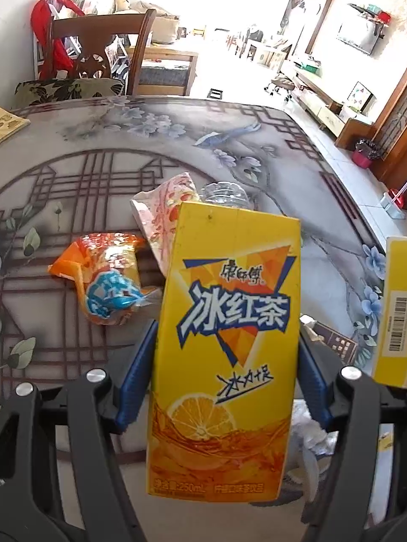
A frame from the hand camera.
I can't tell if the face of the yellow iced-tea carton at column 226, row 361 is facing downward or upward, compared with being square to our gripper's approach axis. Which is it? Upward
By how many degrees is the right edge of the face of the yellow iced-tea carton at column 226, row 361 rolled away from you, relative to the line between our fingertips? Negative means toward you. 6
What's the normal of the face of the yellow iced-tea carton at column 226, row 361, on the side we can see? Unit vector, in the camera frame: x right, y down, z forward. (0.05, -0.26, -0.96)
